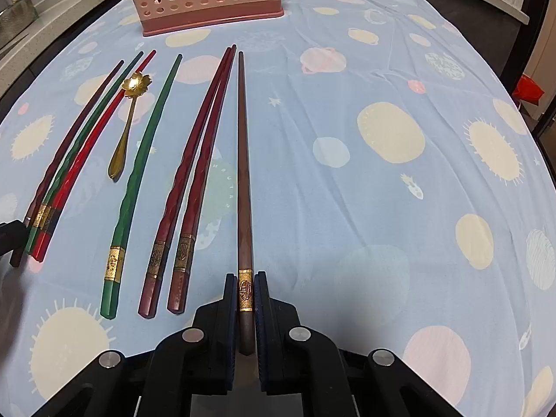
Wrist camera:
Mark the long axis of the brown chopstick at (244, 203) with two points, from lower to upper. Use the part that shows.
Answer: (248, 355) and (240, 52)
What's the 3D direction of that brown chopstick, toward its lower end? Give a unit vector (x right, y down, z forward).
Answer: [0.08, 0.86, -0.50]
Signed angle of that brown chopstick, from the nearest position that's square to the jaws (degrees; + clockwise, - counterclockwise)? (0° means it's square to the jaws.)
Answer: -2
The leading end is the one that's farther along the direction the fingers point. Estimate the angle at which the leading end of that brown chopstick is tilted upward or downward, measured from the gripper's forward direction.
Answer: 46 deg up
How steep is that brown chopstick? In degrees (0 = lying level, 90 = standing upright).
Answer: 2 deg
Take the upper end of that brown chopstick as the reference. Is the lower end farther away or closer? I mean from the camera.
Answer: closer
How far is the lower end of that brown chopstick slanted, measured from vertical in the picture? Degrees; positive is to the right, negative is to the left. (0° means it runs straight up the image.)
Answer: 1
